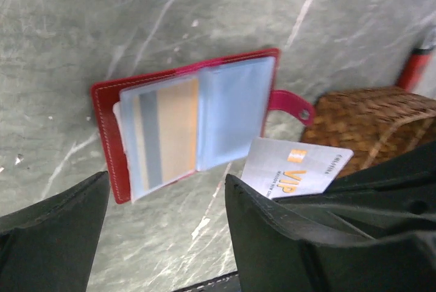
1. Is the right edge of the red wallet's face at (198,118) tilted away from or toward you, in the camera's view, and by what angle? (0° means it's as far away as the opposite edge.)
away by 36°
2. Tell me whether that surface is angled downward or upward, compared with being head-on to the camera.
down
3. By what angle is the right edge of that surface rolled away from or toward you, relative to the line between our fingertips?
away by 29°
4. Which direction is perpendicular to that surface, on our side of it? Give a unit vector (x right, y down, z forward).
x=0.58, y=0.49, z=-0.65
